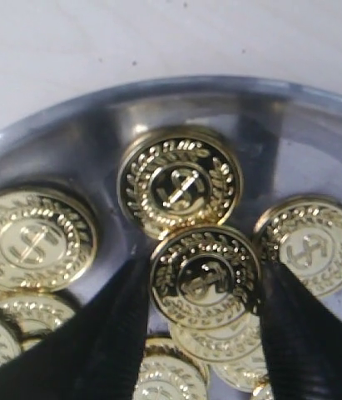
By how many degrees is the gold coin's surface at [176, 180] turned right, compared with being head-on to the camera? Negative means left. 2
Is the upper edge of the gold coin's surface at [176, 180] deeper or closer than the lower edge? closer
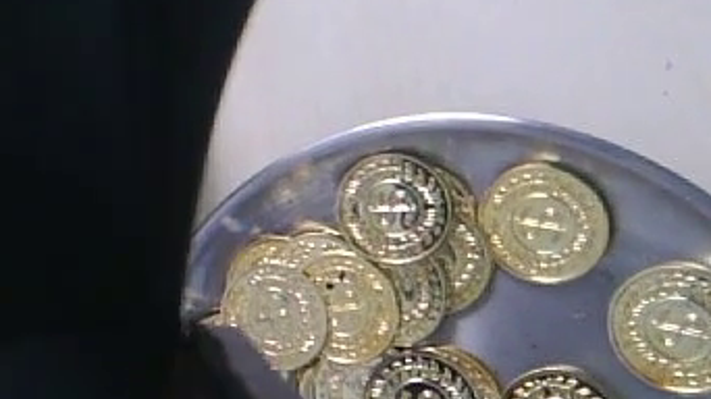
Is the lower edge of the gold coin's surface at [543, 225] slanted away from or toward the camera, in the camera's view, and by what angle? 5 degrees away from the camera
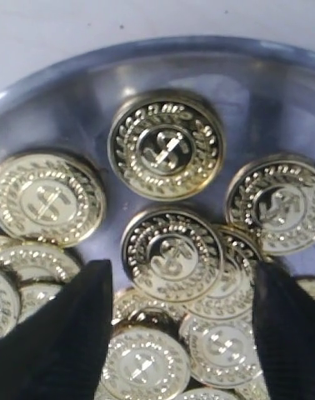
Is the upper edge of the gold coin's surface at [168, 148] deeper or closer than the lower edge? closer
